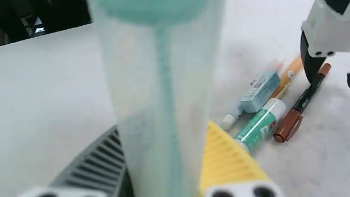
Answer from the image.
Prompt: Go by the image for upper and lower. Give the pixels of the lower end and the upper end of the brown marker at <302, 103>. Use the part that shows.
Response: <278, 142> and <328, 63>

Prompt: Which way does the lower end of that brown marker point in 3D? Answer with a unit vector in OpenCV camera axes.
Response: (-0.65, 0.59, -0.47)

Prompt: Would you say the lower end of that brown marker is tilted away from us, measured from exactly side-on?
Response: No

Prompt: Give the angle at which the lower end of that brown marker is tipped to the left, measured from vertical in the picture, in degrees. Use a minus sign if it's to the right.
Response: 32

